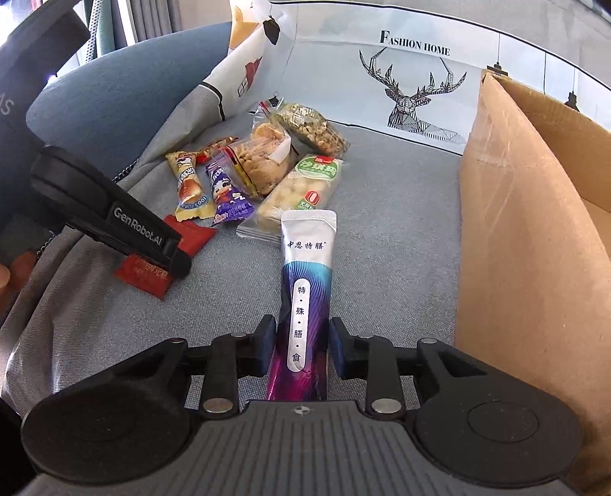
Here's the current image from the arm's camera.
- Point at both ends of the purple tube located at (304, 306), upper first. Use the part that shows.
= (313, 209) and (295, 402)
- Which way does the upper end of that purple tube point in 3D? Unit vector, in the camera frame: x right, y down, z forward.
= (0.08, -0.79, 0.60)
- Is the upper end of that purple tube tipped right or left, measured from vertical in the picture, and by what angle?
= 6° right
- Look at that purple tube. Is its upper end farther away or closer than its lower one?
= farther away
